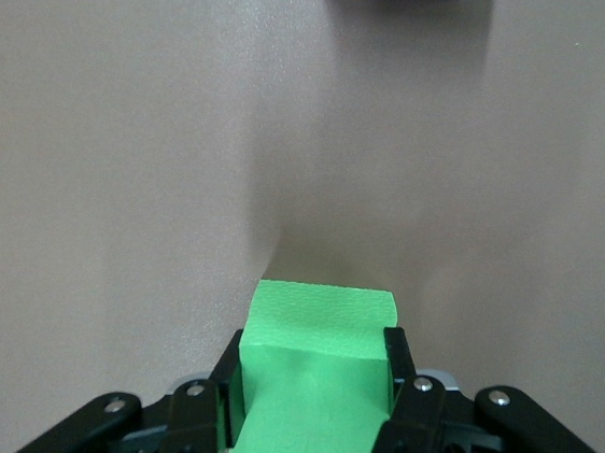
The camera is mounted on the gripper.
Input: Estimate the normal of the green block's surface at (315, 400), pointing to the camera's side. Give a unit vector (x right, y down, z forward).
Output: x=-0.11, y=0.11, z=-0.99
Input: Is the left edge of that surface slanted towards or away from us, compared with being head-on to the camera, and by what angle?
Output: away by 5 degrees
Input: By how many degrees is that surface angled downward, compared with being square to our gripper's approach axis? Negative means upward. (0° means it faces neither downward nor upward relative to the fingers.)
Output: -4
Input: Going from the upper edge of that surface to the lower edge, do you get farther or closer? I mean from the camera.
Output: farther
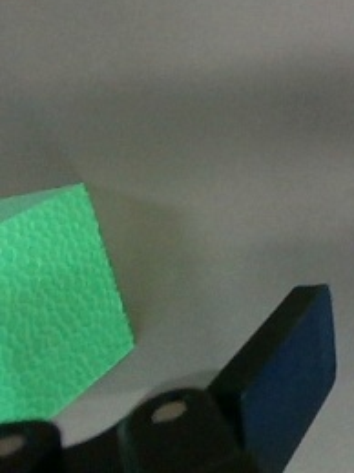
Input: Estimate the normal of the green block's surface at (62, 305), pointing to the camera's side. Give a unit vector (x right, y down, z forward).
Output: x=0.81, y=-0.08, z=-0.58
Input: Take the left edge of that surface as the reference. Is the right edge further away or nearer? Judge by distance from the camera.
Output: further away
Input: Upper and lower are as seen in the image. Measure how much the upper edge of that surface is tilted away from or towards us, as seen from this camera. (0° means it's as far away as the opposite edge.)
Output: away by 3 degrees
